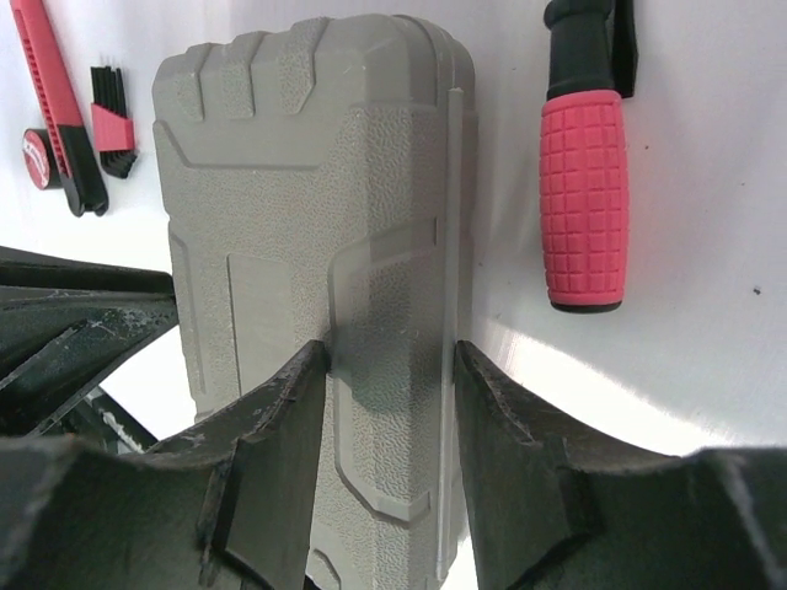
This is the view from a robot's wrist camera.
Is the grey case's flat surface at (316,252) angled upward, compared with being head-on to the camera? no
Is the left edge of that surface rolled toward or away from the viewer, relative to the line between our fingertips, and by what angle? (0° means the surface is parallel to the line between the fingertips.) 36 deg away
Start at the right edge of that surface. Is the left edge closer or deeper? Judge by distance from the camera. deeper
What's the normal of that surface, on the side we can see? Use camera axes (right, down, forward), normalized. (-0.58, 0.25, -0.78)
